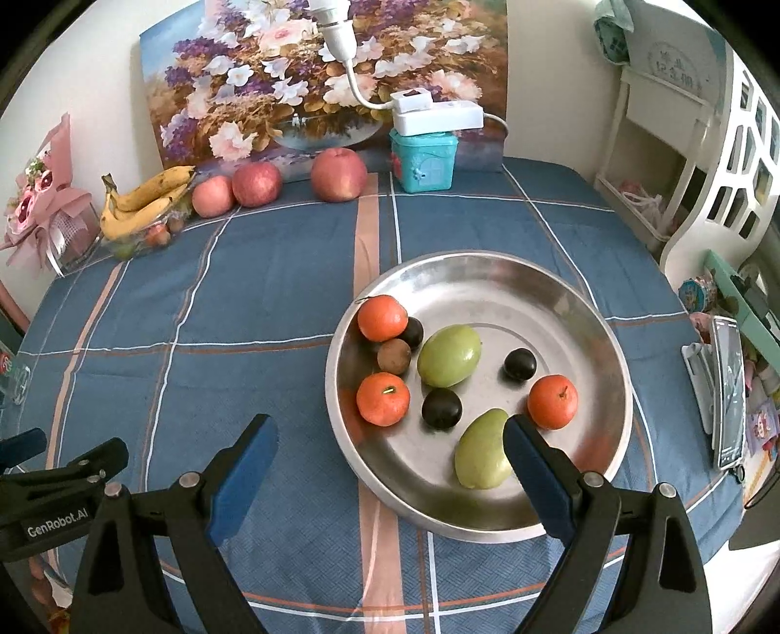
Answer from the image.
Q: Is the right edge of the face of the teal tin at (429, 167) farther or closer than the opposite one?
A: Farther.
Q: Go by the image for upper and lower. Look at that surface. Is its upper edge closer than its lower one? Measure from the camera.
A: Yes.
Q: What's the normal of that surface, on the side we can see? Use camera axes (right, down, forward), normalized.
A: (0.23, 0.79, -0.57)
